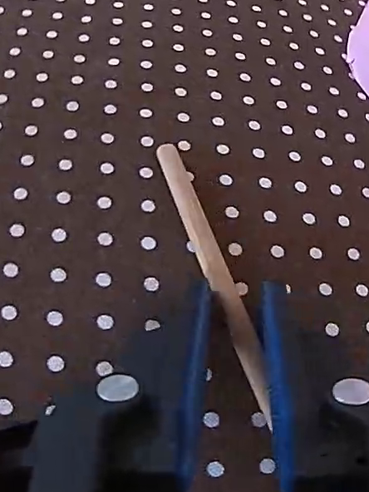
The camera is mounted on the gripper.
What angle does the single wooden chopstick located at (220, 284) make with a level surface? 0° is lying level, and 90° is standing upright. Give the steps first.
Ends: lower (279, 423); upper (165, 143)
Axis, upper to lower (right, down, forward): x=0.32, y=0.86, z=-0.40
Up: x=0.16, y=-0.50, z=-0.85
Result: 2°
